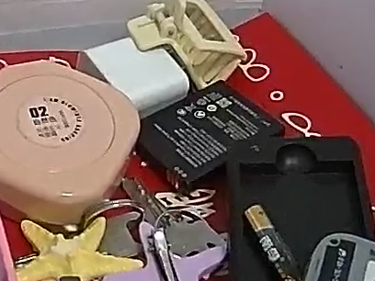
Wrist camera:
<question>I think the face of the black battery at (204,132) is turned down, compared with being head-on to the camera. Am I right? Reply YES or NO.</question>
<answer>NO</answer>
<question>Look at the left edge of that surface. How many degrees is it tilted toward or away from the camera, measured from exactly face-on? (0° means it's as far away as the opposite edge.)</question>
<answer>toward by 3°</answer>
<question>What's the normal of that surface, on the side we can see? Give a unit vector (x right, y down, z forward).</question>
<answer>[0.02, -0.75, -0.66]</answer>
